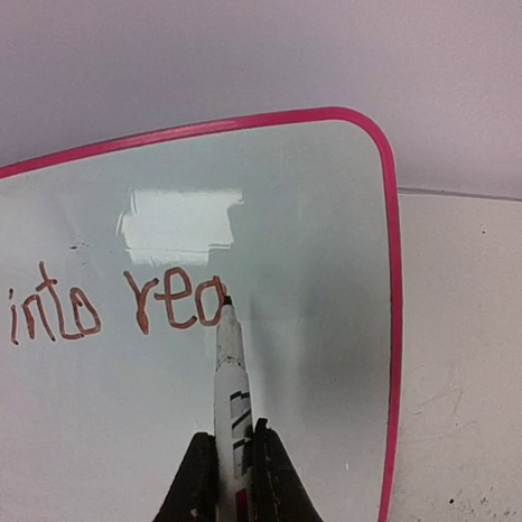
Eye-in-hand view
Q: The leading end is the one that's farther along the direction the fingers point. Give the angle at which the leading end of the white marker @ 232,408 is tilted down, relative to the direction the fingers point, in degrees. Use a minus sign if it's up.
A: 2
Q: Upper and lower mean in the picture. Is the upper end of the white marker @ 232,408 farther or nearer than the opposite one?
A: farther
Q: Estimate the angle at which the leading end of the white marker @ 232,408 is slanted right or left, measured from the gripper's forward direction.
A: 1° left
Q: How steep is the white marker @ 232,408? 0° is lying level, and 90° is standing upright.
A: 19°
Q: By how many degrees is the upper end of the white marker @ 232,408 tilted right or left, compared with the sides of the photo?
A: 1° left
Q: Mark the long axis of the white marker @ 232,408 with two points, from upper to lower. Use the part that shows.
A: 230,296 and 235,521
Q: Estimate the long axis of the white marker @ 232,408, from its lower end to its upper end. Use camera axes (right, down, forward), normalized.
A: x=-0.08, y=-0.43, z=0.90
